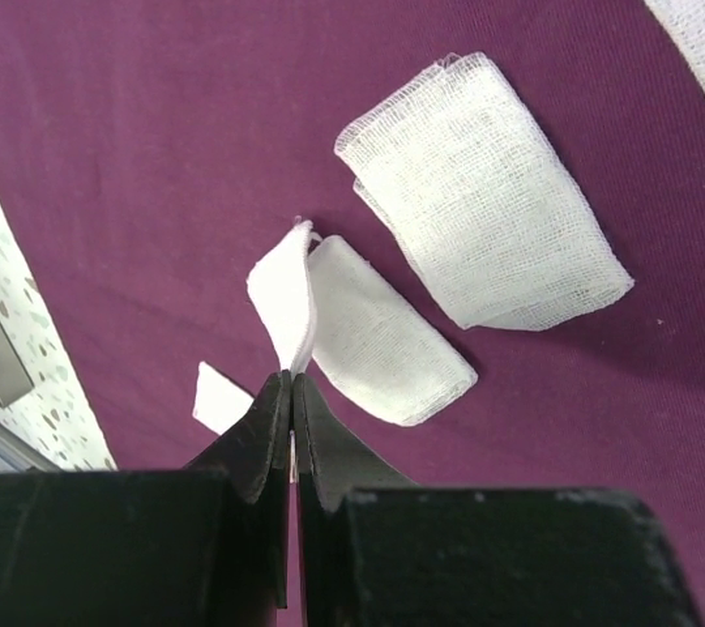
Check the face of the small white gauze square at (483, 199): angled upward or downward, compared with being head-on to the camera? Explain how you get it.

Normal (right, down, forward): [-0.51, 0.44, -0.74]
Result: Down

